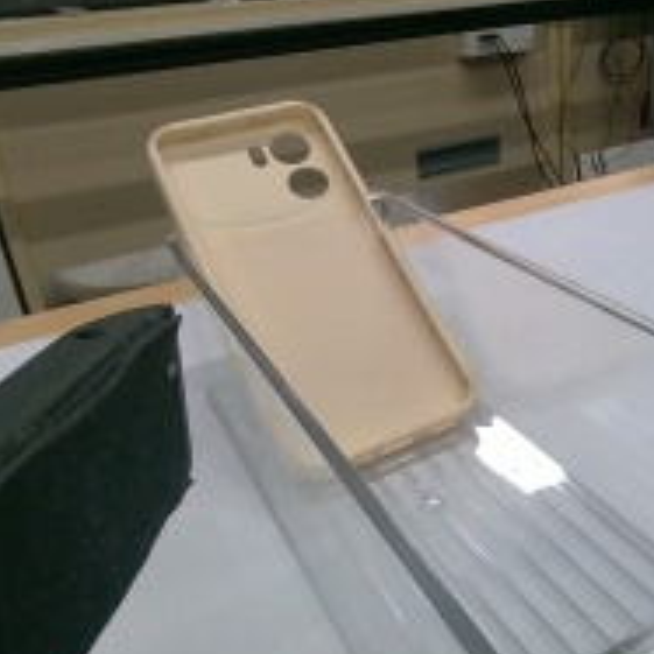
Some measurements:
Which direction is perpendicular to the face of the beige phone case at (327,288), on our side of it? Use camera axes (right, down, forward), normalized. x=0.09, y=-0.49, z=-0.87
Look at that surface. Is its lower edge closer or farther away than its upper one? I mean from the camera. closer
